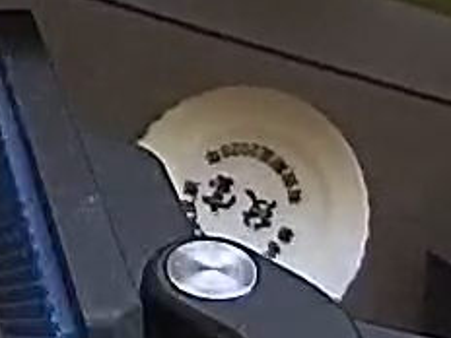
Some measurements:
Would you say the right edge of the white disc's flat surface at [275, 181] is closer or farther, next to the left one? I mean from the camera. farther
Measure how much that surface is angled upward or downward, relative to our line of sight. 17 deg up
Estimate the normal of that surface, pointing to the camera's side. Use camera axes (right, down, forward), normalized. x=0.32, y=-0.29, z=-0.90
